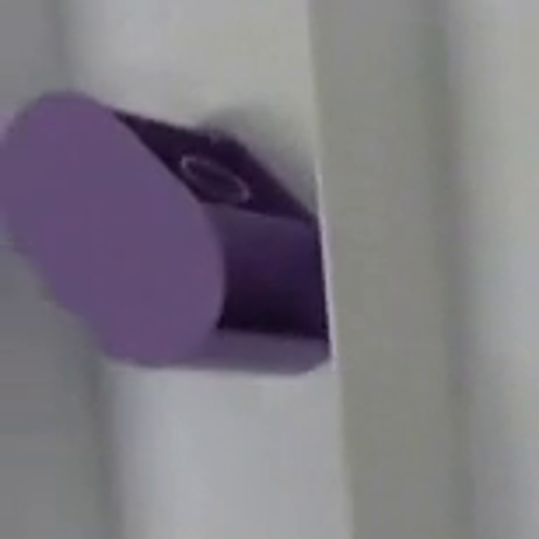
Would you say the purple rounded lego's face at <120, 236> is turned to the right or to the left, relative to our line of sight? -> to the left
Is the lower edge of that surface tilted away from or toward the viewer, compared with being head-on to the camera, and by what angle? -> toward the viewer by 7 degrees
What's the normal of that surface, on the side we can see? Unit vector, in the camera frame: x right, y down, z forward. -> x=-0.72, y=-0.07, z=-0.70
